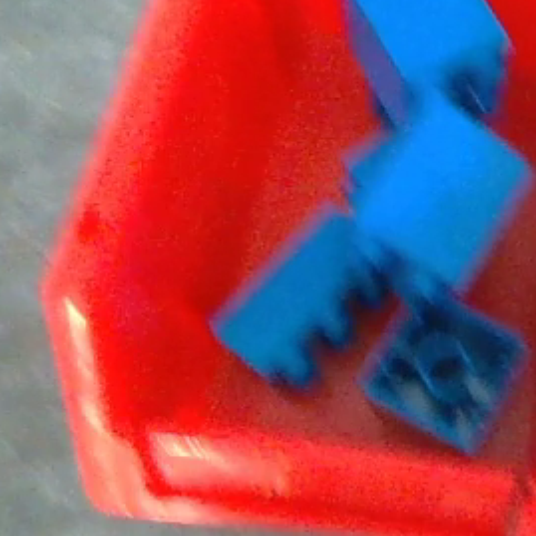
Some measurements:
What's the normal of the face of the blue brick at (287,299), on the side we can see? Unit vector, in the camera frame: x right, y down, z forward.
[-0.21, -0.34, -0.91]
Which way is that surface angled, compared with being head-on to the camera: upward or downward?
Up.
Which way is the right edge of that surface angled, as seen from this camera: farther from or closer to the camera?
Closer.
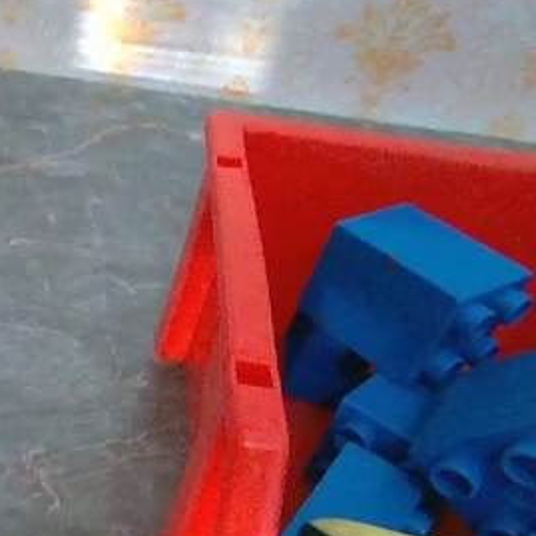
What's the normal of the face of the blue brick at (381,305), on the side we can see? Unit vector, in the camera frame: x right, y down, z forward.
[-0.65, 0.15, -0.74]
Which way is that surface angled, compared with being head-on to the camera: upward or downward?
Down.
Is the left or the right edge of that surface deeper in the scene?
Left.
